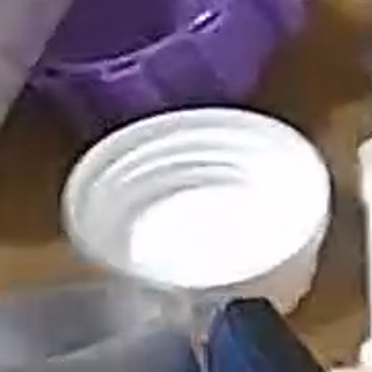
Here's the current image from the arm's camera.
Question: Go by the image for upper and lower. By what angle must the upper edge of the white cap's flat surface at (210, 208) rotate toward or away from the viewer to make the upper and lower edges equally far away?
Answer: turn it toward the viewer by 41°

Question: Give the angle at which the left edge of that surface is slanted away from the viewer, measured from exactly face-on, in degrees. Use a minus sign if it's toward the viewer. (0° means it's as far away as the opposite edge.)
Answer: 6

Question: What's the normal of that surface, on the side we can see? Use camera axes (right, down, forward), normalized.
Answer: (-0.09, -0.66, -0.74)

